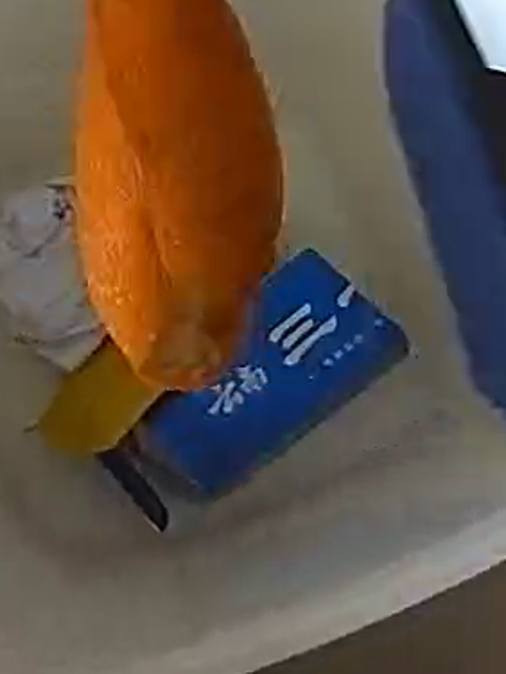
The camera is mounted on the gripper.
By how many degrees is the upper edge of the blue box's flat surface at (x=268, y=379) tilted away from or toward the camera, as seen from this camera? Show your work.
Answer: Normal (right, down, forward): [0.04, -0.14, -0.99]
Result: Away by 6°.
